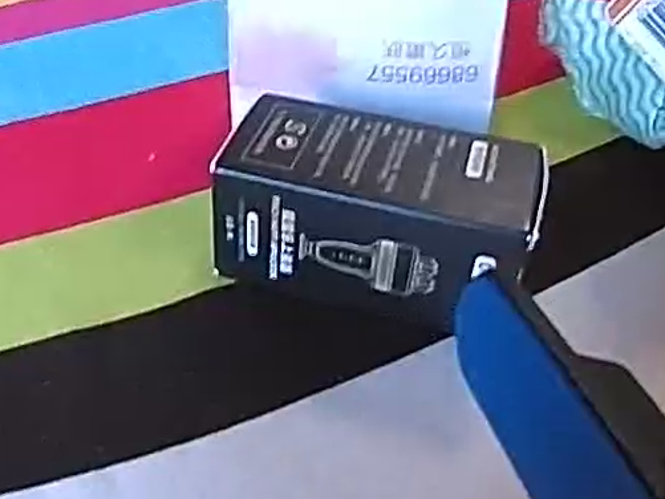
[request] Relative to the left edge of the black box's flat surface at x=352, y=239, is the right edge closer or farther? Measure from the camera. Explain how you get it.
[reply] Normal (right, down, forward): [-0.29, 0.64, -0.71]
Result: Closer
